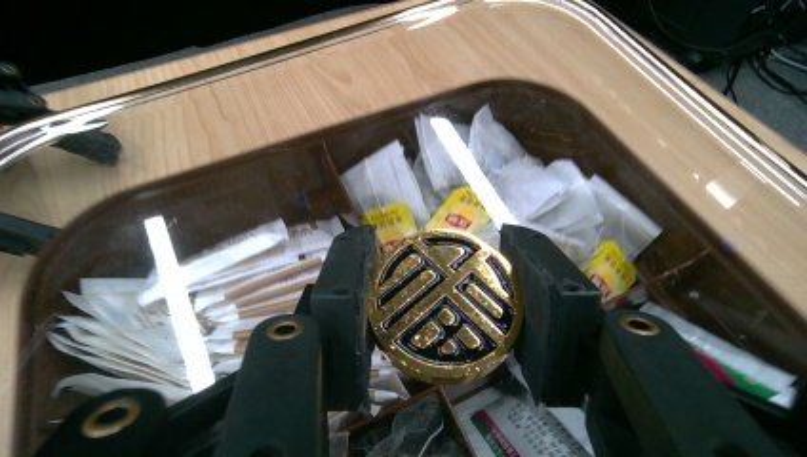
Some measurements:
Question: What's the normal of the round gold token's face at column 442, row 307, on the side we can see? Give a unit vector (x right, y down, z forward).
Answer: x=-0.06, y=-0.55, z=-0.83

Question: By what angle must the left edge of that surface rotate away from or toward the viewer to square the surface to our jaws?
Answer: turn it toward the viewer by 4°

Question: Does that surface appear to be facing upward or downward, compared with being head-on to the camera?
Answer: upward

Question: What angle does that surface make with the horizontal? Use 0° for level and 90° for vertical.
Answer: 4°

